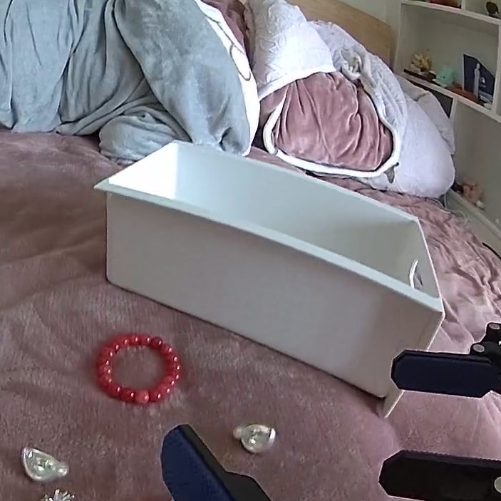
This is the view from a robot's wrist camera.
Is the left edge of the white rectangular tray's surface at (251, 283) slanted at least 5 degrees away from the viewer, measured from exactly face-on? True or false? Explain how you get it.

Normal (right, down, forward): (-0.26, 0.47, -0.84)
Result: true

